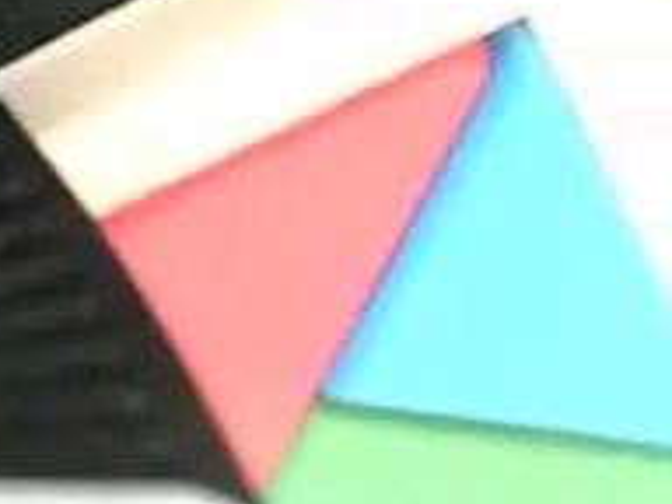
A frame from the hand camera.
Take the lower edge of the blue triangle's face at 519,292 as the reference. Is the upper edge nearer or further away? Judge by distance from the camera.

nearer

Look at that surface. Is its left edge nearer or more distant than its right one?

nearer

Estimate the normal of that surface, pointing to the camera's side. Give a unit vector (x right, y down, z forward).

[0.31, 0.71, -0.63]

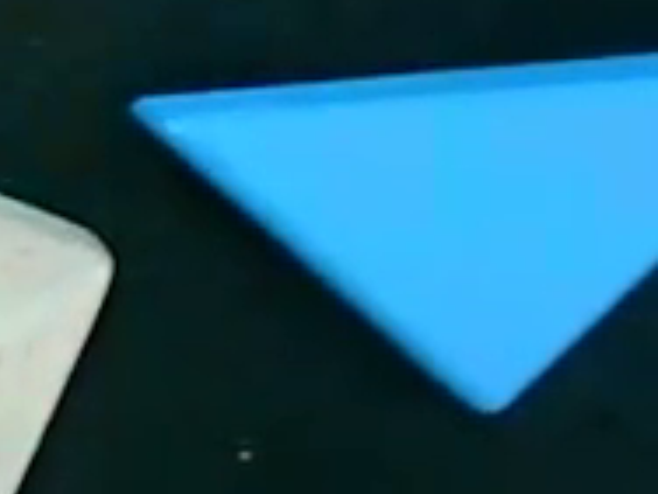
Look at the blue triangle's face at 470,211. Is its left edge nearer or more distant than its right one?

nearer

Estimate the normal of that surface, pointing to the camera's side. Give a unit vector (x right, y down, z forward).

[0.35, 0.28, -0.89]

